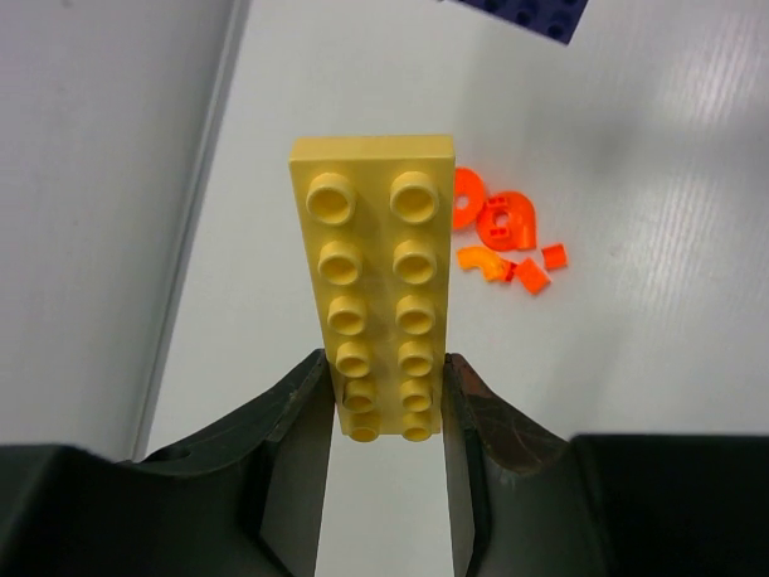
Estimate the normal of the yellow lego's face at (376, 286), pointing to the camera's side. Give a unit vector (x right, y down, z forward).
(-0.04, 0.64, -0.77)
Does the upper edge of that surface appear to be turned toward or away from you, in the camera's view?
Toward.
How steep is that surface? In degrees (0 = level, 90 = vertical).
52 degrees.
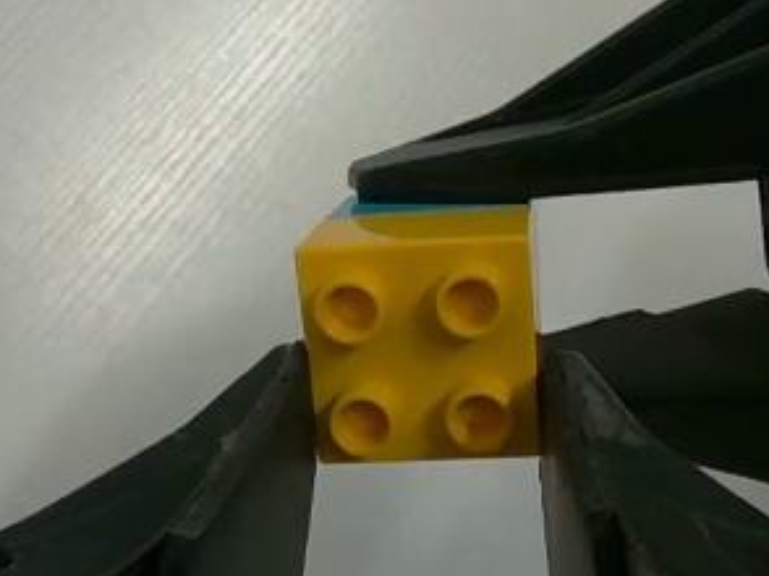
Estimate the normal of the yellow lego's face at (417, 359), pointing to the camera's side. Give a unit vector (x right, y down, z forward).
(-0.14, 0.22, -0.97)
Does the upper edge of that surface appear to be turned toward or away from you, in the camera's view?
Toward.
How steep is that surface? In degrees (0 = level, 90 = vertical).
33 degrees.
